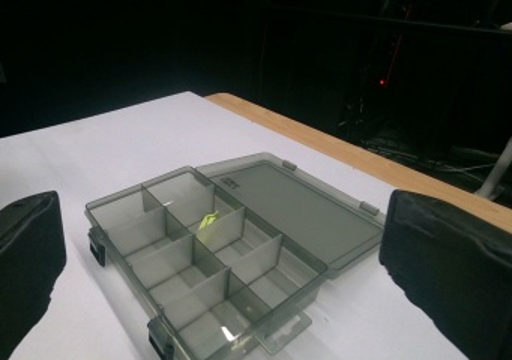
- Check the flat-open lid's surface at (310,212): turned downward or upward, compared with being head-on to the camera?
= upward
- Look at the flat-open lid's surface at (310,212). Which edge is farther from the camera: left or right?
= the right edge
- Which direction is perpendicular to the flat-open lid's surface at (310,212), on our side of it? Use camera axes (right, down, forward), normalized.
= (0.11, -0.82, -0.56)
